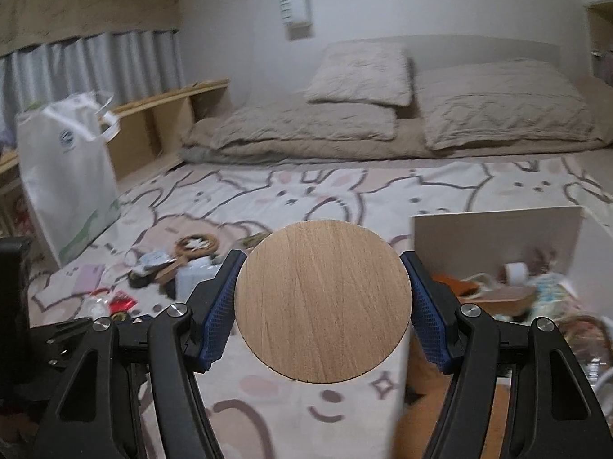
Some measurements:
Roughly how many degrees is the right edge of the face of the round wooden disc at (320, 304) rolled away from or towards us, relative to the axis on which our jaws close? 3° towards us
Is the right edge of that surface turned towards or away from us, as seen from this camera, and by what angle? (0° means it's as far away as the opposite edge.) 3° towards us
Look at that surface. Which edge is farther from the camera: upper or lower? The upper edge
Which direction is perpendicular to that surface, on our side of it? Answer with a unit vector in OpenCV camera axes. x=-0.10, y=-0.48, z=-0.87
